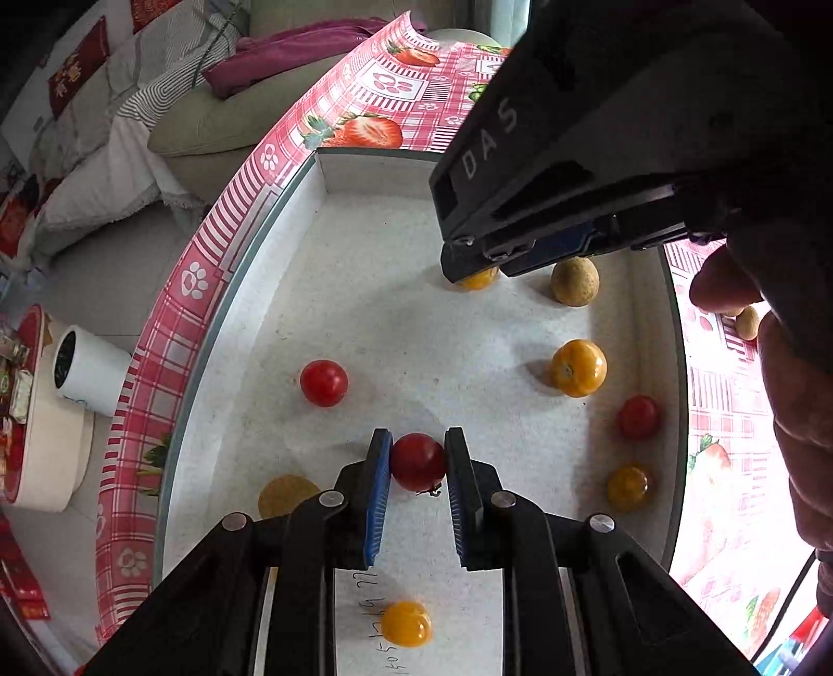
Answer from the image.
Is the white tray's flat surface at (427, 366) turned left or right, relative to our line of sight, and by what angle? 0°
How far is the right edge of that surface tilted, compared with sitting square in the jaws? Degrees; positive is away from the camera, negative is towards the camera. -2
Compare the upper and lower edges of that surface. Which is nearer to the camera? lower
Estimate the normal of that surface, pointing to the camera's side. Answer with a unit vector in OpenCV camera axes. [-0.03, -0.40, -0.91]
